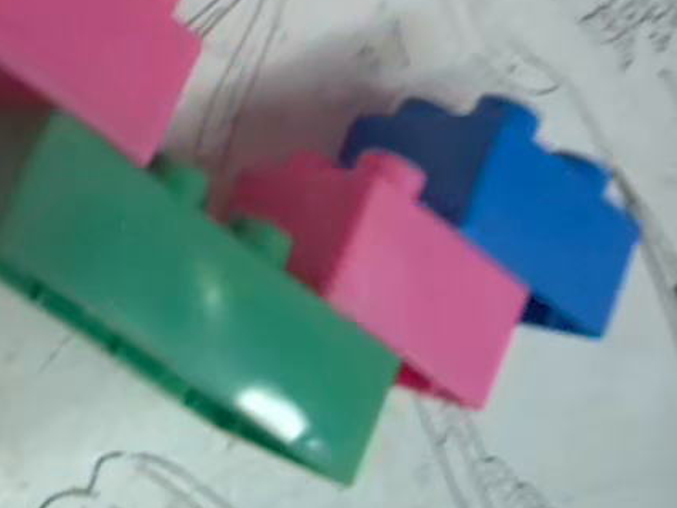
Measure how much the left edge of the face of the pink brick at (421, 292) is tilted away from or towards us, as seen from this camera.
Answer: Towards us by 43 deg.
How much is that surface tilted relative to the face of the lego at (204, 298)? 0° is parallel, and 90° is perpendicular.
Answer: 2 deg.
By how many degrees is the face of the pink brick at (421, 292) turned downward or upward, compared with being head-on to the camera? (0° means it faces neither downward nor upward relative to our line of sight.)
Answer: Downward by 10 deg.
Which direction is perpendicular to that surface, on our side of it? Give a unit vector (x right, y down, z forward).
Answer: [0.64, 0.11, -0.76]
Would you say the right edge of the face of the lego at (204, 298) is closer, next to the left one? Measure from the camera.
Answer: No.
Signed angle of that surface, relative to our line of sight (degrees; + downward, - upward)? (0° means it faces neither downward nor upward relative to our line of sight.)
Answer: 8
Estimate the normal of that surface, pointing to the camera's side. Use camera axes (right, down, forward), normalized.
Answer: [0.63, 0.08, -0.77]
